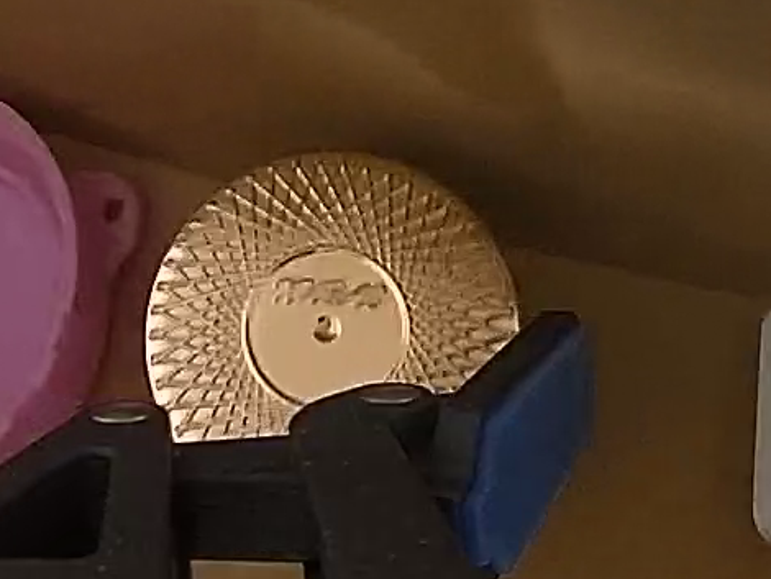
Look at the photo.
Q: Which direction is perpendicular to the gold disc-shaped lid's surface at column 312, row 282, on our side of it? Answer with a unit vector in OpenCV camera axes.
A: [-0.14, -0.23, -0.96]
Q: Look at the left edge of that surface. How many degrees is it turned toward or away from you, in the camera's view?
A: 11° away.
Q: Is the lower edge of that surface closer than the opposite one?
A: Yes.
